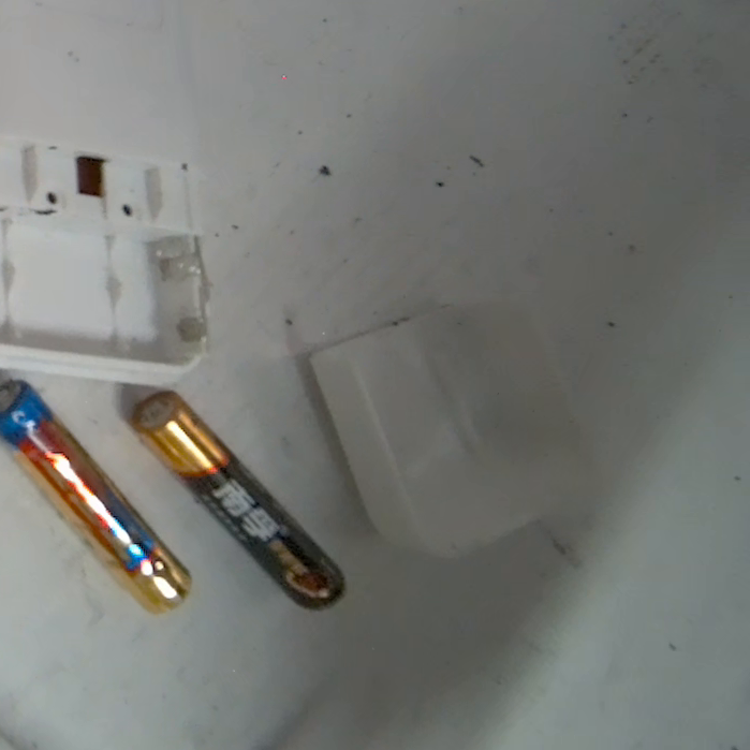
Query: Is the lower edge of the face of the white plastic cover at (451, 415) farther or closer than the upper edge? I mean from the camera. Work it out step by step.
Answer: Normal (right, down, forward): [0.74, -0.36, -0.58]
Result: Closer
